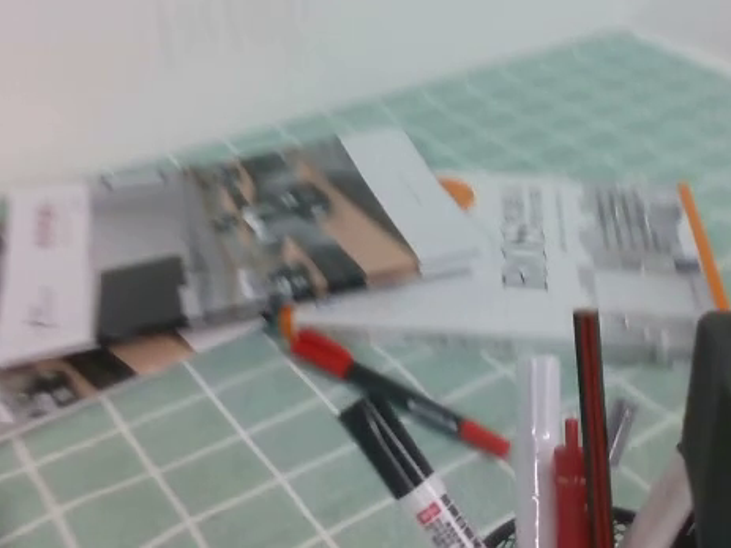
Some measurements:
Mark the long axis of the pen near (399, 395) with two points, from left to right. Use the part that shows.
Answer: (294, 338) and (507, 454)
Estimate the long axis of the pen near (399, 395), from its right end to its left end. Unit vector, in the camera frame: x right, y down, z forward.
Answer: [-0.78, -0.37, 0.50]
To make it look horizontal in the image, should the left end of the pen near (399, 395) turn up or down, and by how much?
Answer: turn it 29 deg down
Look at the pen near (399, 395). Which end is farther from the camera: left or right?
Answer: left
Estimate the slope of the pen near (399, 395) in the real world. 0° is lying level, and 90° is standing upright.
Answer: 1 deg
